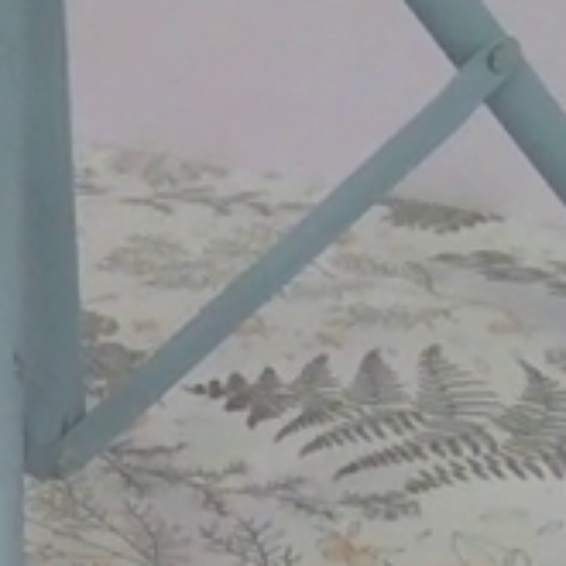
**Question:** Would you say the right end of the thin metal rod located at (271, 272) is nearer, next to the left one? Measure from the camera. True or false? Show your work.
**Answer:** Ends: right (517, 51); left (58, 463)
Axis, left to right (right, down, forward): x=0.73, y=-0.66, z=0.17
Result: false

